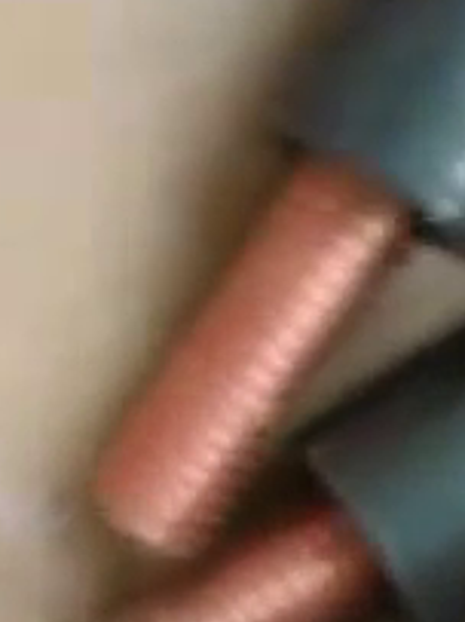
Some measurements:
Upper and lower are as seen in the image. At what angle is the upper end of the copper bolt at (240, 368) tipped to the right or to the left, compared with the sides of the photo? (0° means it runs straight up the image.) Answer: to the right by 33°
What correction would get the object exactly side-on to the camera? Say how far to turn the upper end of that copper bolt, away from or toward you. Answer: turn it away from me by 2°
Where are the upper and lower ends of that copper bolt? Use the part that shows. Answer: (362, 177) and (128, 542)
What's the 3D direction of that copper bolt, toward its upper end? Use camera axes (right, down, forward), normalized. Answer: x=0.53, y=-0.85, z=0.00
